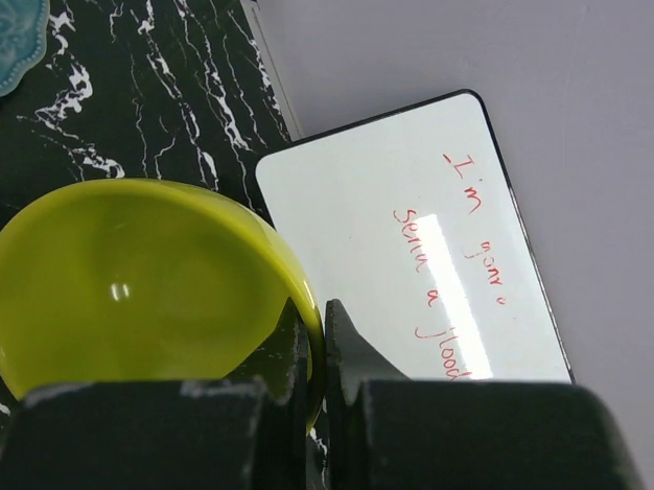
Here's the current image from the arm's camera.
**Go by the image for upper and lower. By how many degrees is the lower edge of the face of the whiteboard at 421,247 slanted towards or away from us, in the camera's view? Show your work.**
Normal (right, down, forward): (0.27, -0.04, -0.96)
Result: towards by 2°

